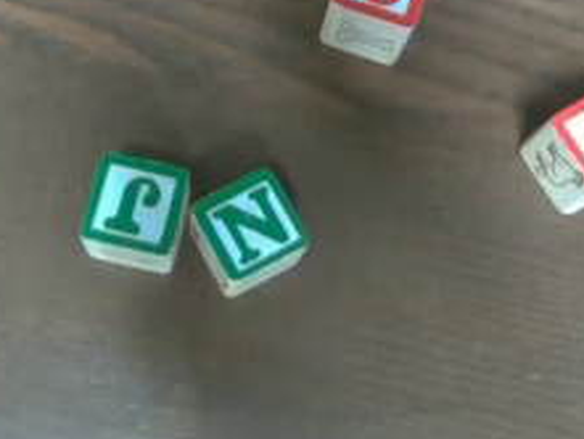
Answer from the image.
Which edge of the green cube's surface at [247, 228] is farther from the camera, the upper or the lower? upper
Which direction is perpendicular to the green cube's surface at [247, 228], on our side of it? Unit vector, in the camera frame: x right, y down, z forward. [0.11, -0.23, -0.97]
